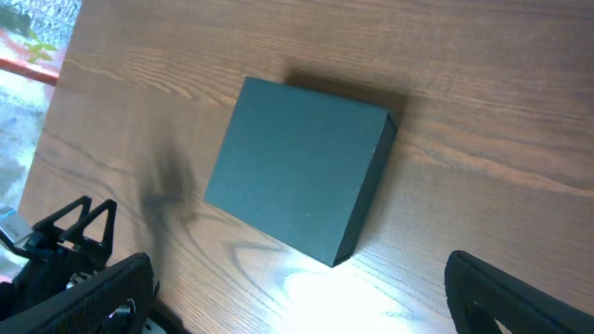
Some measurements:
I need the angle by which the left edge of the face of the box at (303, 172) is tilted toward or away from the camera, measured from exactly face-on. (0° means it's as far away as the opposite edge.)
24° away from the camera
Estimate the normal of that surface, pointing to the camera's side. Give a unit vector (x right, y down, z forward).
x=-0.43, y=-0.11, z=-0.90
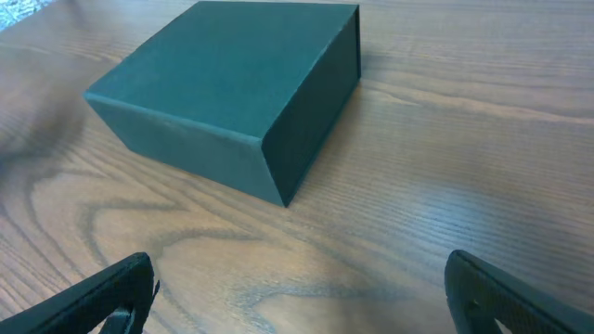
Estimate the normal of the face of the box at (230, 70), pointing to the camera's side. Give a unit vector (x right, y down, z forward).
x=-0.18, y=-0.60, z=-0.78
